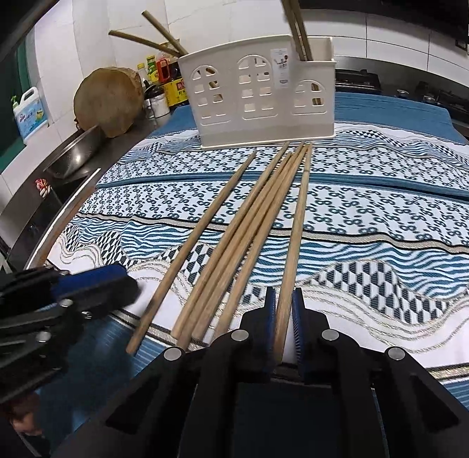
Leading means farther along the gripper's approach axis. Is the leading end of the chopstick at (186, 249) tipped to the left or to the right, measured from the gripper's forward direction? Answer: right
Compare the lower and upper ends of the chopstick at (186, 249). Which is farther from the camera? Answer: upper
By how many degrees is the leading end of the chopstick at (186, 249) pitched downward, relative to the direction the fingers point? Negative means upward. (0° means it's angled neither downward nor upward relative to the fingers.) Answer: -39
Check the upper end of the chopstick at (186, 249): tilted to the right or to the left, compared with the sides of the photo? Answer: right
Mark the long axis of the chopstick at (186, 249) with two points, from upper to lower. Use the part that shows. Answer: (256, 151) and (130, 354)
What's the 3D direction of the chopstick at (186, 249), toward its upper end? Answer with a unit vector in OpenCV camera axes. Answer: [0.43, -0.74, 0.52]
